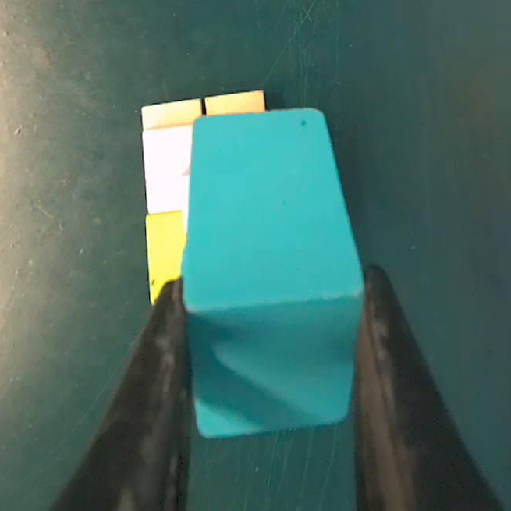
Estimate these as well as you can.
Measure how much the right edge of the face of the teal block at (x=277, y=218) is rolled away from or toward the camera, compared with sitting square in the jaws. Toward by 5°.
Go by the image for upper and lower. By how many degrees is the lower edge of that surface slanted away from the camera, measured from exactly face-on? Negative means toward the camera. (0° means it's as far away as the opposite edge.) -43
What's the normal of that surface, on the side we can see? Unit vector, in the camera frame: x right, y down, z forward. x=-0.08, y=-0.64, z=-0.76
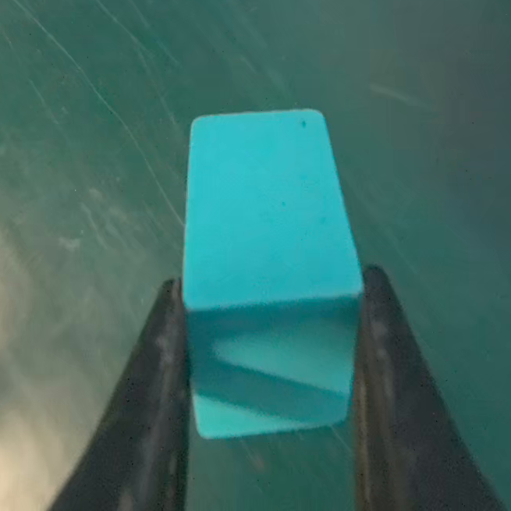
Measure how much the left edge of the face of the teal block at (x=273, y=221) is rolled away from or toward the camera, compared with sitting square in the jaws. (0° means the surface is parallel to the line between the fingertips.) Away by 4°.
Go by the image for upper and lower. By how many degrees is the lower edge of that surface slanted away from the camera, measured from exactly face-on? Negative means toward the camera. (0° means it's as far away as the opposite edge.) -37
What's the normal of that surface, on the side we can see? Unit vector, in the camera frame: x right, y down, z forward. x=-0.05, y=-0.56, z=-0.83
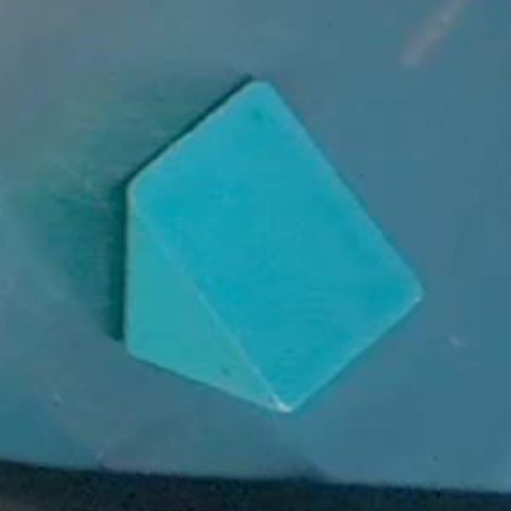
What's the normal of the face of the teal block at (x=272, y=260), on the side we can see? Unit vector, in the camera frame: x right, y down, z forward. x=0.52, y=0.14, z=-0.84
